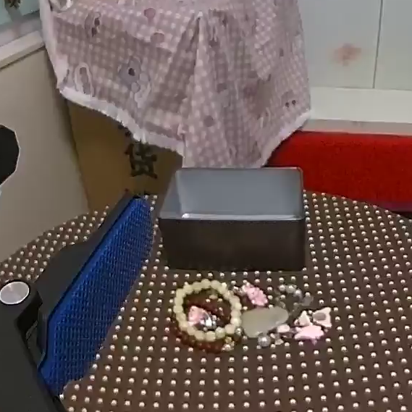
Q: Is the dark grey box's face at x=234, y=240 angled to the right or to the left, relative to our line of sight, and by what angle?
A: 7 degrees to the left
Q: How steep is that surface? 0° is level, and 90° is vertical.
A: 89 degrees
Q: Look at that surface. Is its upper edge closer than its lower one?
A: yep
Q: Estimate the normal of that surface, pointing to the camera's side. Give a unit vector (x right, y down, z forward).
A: [-0.15, 0.59, -0.79]
